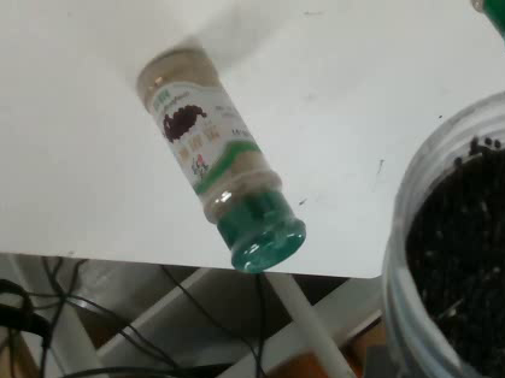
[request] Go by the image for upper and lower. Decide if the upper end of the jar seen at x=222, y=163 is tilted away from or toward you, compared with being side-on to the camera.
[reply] Away
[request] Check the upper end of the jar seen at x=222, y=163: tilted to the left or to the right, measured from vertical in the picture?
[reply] Left
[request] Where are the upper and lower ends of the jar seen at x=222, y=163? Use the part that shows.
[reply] x=163, y=54 and x=277, y=263
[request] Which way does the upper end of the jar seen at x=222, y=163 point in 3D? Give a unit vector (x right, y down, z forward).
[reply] (-0.43, -0.80, 0.41)
